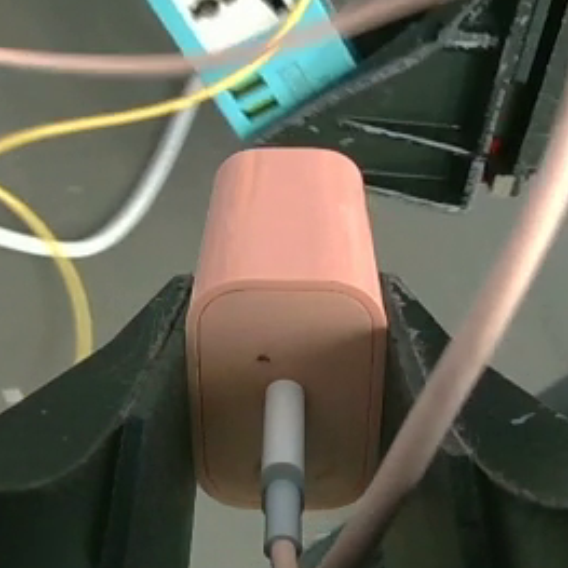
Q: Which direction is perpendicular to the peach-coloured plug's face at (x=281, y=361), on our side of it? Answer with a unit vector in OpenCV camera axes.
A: [-0.03, 0.45, -0.89]
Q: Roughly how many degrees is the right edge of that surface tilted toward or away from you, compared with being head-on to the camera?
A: 2 degrees toward.
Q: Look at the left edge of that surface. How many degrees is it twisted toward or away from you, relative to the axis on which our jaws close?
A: 1 degree away.
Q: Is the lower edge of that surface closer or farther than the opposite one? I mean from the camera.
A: Farther.
